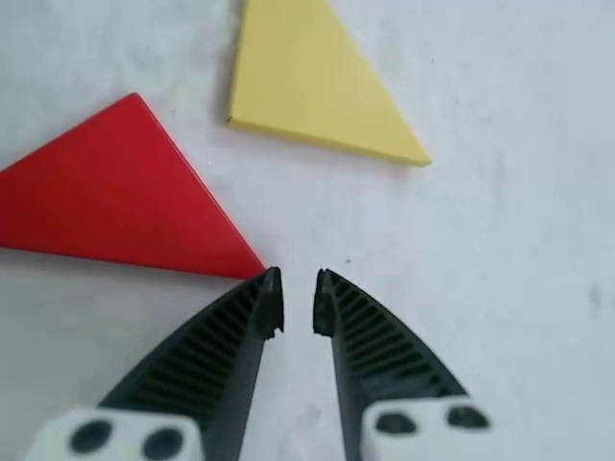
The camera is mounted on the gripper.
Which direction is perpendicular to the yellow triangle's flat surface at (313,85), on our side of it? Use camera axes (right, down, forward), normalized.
[0.26, -0.01, -0.96]

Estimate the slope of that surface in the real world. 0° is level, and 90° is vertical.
0°

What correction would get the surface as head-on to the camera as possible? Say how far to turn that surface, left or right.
turn it left by 17°

